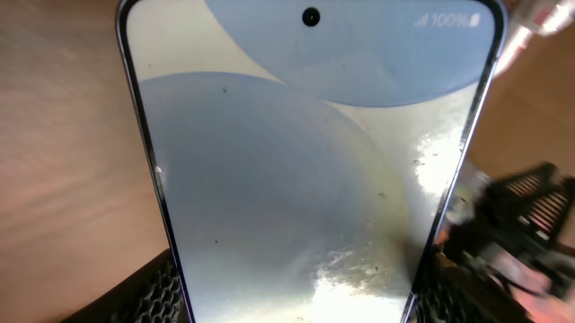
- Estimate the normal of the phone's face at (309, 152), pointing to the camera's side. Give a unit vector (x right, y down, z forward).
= [-0.04, 0.46, -0.89]
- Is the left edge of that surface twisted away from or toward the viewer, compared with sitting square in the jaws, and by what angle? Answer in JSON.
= {"direction": "away", "degrees": 2}
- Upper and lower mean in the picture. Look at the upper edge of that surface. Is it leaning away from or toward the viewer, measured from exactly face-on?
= toward
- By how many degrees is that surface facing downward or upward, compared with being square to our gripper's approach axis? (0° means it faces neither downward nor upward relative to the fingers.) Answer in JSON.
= {"direction": "down", "degrees": 1}
